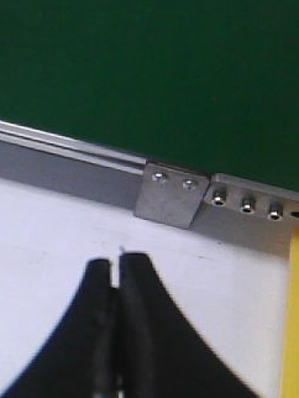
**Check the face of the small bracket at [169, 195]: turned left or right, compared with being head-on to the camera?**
Left.

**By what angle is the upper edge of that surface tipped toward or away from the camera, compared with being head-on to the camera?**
63° toward.

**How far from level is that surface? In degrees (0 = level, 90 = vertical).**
88°.

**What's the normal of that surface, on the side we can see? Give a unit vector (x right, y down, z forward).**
x=-0.22, y=0.88, z=-0.43

